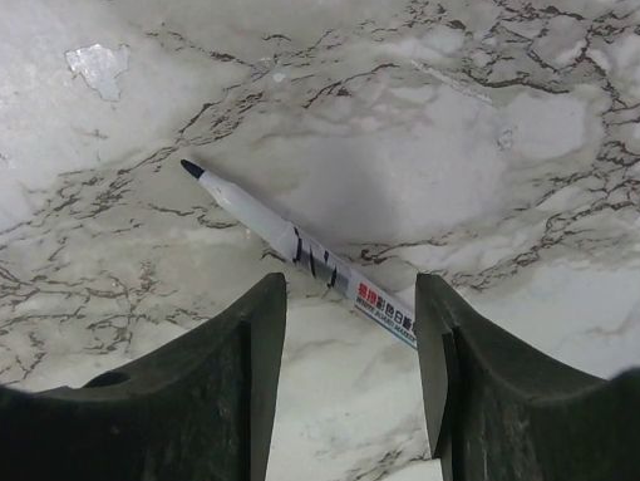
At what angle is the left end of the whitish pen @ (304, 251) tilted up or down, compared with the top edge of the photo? 37 deg up
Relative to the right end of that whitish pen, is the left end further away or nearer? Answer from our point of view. nearer
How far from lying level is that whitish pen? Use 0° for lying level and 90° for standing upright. 4 deg
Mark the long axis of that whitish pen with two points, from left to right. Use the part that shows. (182, 160) and (422, 338)
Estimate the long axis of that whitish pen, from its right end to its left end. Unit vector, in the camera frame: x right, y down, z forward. (-0.76, -0.58, -0.28)
